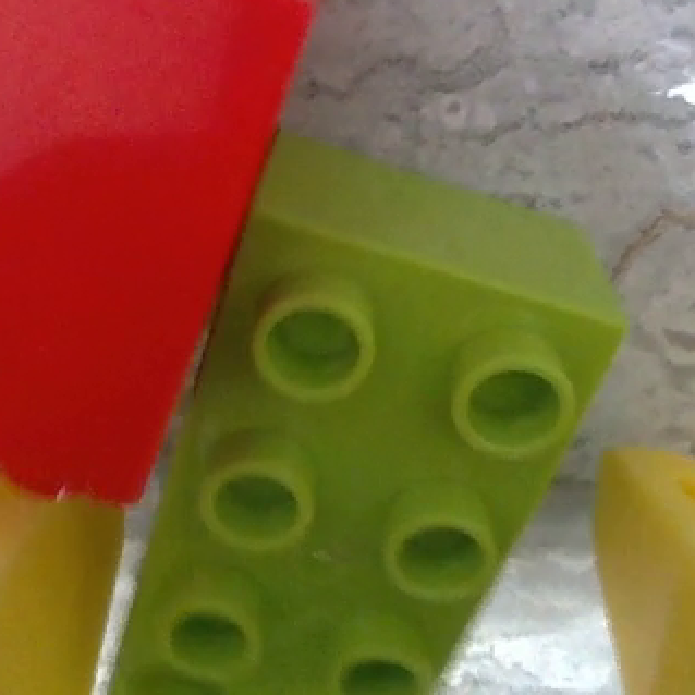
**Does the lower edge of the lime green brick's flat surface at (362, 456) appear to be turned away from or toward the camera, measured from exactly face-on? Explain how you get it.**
Normal (right, down, forward): x=-0.02, y=0.53, z=-0.85
Result: away

